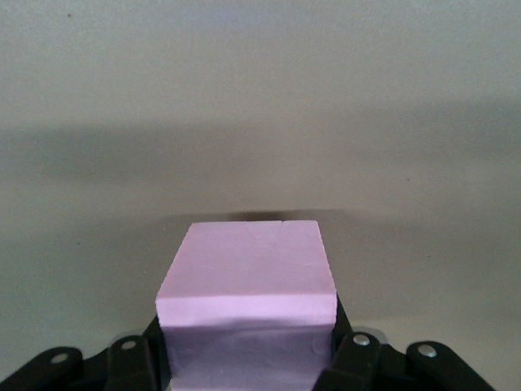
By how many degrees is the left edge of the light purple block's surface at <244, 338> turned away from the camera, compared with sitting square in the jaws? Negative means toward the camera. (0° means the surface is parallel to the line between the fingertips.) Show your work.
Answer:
Normal (right, down, forward): x=-0.03, y=0.28, z=-0.96
Line between the fingertips: x=1.00, y=-0.01, z=-0.04
Result: 0
